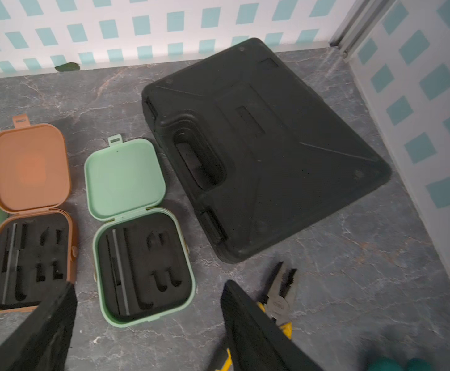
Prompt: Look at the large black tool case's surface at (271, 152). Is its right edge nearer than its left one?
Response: Nope.

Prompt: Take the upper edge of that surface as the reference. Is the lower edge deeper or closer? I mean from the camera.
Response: Closer.

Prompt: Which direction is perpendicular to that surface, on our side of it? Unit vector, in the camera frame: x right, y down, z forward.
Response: [0.22, -0.38, -0.90]

